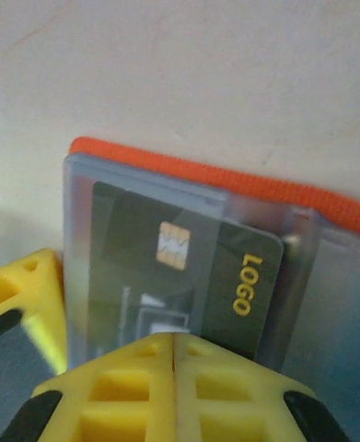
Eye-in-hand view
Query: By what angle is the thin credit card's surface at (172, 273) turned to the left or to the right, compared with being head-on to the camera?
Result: Left by 33 degrees
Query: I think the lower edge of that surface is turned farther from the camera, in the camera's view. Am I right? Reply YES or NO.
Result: YES
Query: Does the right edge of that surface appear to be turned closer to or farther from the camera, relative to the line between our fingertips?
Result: Closer
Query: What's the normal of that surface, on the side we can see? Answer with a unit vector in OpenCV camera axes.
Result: (-0.50, 0.21, -0.84)
